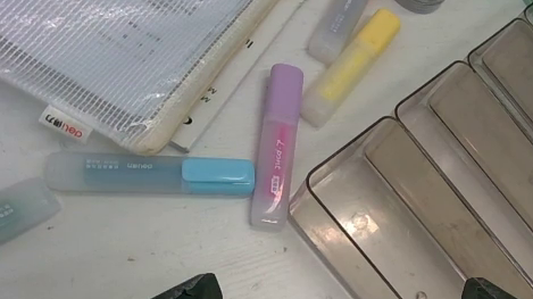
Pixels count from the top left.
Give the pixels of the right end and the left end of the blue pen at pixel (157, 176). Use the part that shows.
(254, 179) and (44, 172)
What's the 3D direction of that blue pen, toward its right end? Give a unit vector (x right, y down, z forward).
(1.00, 0.03, -0.01)
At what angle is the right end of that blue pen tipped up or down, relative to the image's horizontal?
2° down
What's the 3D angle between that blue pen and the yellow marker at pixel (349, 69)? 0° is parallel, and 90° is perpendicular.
55°
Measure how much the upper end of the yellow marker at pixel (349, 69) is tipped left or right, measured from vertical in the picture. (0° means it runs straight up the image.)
39° right
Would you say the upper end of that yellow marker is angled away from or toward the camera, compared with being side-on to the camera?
away
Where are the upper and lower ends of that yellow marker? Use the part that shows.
(393, 14) and (307, 121)
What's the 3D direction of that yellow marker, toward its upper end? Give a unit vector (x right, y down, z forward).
(0.60, -0.74, 0.30)
